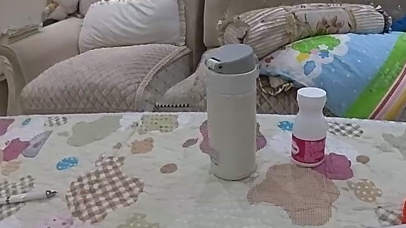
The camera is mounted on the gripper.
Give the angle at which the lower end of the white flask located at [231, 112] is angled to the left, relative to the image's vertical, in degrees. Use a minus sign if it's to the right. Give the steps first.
Ends: lower [234, 180]; upper [231, 44]
Result: -1
